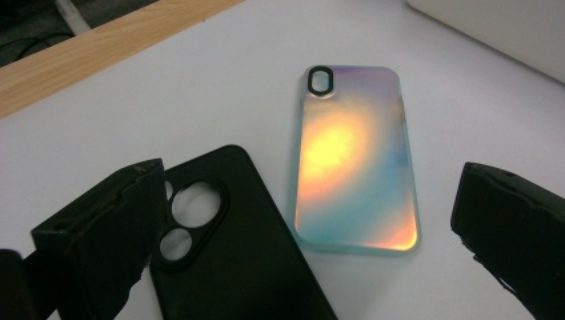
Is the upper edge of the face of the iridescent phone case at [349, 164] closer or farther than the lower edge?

Farther

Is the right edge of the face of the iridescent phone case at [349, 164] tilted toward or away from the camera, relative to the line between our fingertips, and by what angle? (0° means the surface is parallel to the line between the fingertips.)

0 degrees

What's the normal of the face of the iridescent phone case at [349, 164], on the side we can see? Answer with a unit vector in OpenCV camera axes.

x=0.01, y=-0.51, z=-0.86

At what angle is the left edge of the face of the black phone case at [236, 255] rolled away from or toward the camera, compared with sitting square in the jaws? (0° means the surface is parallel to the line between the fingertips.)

0 degrees

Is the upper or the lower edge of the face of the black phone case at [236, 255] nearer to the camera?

The lower edge

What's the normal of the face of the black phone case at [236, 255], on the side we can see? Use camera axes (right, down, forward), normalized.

x=0.01, y=-0.51, z=-0.86

